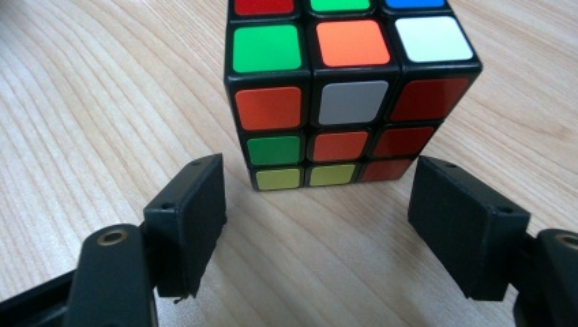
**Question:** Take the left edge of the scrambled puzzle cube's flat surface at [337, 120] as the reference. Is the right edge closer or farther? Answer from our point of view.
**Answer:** farther

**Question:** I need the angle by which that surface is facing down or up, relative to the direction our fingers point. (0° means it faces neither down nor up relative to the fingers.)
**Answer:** 42° down

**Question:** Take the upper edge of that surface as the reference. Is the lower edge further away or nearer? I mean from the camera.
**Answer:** further away

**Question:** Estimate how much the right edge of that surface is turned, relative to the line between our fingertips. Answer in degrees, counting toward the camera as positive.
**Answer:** -5

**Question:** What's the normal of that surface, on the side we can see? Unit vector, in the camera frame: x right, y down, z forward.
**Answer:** [0.08, 0.86, -0.51]

